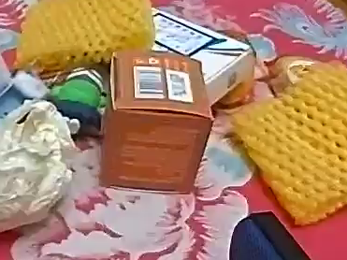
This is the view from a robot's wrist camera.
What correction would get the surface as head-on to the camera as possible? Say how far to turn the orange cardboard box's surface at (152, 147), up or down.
turn it up by 42 degrees
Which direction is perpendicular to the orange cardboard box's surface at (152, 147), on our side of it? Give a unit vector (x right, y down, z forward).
(0.07, 0.65, -0.76)
